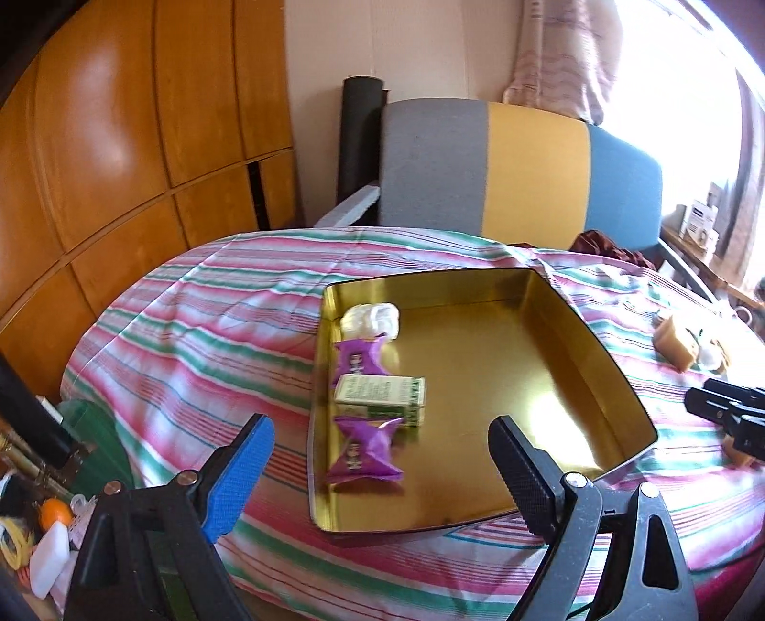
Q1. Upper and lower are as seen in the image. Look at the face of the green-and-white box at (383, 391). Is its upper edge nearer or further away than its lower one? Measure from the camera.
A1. Further away

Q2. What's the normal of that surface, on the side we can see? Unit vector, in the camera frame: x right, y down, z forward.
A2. [-0.08, -0.81, -0.58]

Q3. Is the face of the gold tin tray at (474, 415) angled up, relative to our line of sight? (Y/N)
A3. Y

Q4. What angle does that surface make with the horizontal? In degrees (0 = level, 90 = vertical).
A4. 0°

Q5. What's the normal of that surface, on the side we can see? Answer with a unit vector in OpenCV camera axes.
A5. [-0.04, -0.80, -0.60]

